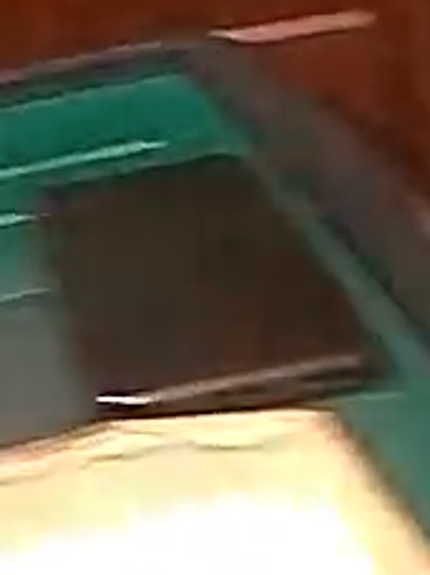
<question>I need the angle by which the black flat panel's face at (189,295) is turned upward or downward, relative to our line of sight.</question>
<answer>Up by 65 degrees.</answer>
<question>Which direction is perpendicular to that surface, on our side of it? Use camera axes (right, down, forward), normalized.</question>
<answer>x=-0.18, y=-0.89, z=-0.41</answer>
